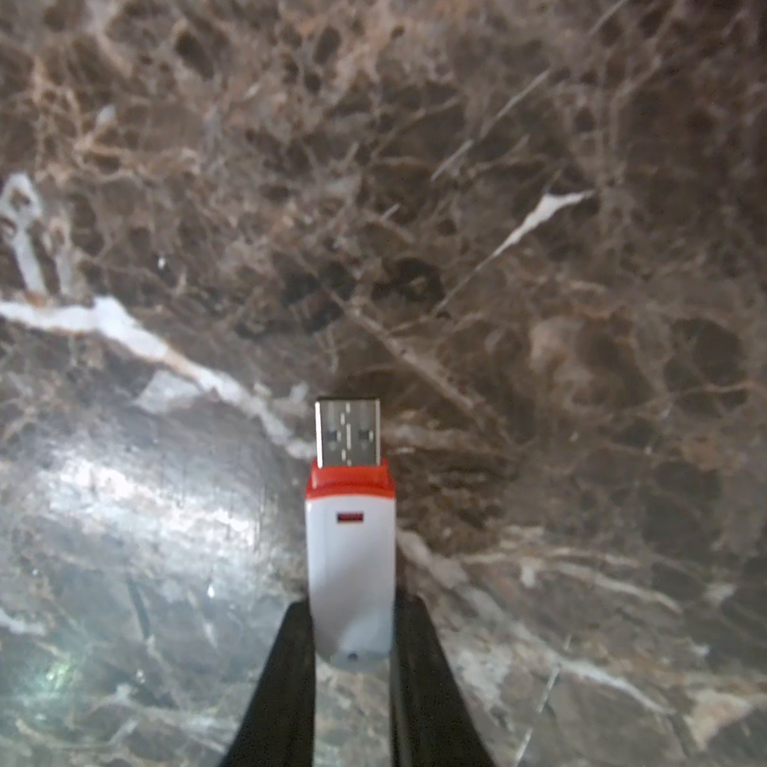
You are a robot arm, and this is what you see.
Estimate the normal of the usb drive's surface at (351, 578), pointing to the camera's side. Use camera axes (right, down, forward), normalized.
[0.03, 0.28, -0.96]
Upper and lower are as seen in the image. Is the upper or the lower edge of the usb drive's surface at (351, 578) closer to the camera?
upper
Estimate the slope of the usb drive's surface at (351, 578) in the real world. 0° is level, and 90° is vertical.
2°
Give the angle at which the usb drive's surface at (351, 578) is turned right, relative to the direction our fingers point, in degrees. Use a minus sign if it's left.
-1
